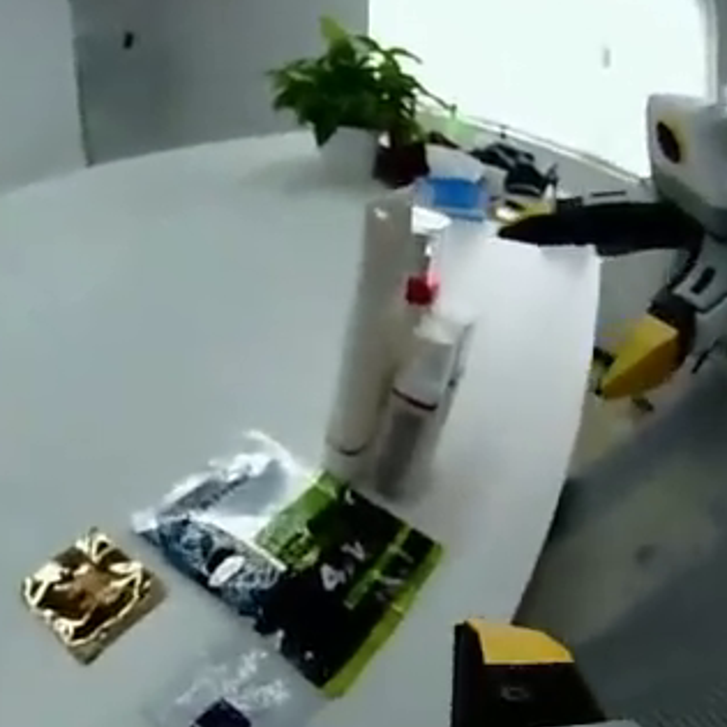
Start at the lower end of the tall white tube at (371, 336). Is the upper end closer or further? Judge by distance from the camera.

Closer

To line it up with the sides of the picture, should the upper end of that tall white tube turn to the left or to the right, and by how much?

Turn it 11 degrees left

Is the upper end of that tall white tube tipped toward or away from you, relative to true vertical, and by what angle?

1 degree away

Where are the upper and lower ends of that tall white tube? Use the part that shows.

(394, 192) and (337, 478)

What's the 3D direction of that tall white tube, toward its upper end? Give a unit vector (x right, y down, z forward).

[0.19, -0.83, -0.53]

